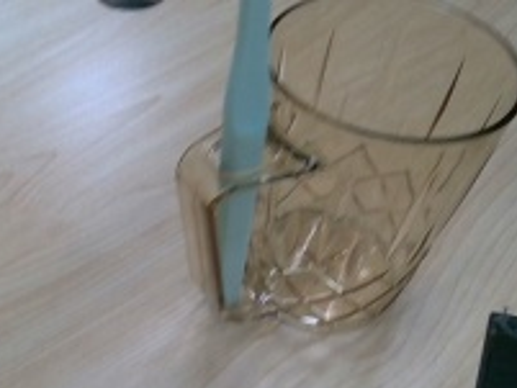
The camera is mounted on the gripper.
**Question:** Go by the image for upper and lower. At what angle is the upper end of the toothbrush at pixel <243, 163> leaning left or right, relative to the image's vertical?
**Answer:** Right by 7 degrees.

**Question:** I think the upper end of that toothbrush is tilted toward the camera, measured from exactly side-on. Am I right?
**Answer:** Yes.

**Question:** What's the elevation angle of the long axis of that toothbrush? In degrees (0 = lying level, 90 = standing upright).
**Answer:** 81 degrees.

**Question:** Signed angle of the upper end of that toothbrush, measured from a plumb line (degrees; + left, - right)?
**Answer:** 1

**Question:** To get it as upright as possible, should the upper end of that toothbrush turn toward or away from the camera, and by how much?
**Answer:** Turn it toward the camera by 9 degrees.

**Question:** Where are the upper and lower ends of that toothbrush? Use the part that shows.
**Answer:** <263, 0> and <226, 307>

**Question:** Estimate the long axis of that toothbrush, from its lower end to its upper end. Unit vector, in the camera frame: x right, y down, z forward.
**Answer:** x=0.11, y=-0.82, z=-0.57

